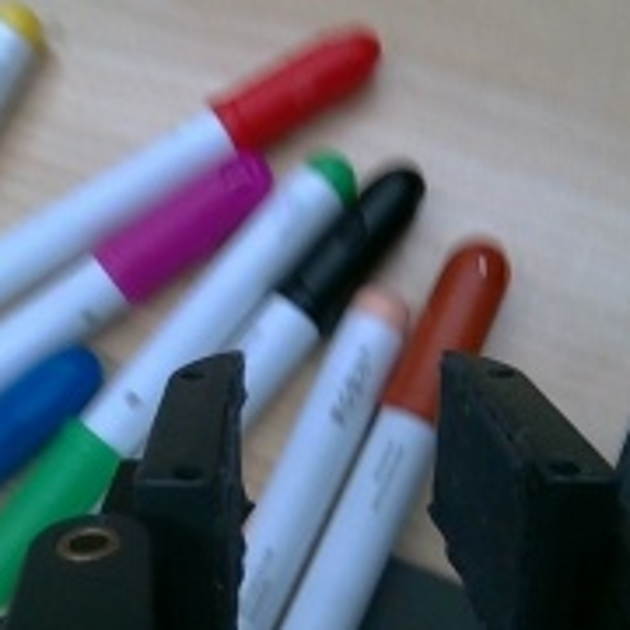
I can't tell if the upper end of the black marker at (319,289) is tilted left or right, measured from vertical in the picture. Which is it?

right

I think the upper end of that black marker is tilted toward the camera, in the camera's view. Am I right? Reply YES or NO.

NO

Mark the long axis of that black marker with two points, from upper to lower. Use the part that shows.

(415,171) and (227,402)

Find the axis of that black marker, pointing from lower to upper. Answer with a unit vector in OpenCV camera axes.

[0.61, -0.76, 0.21]

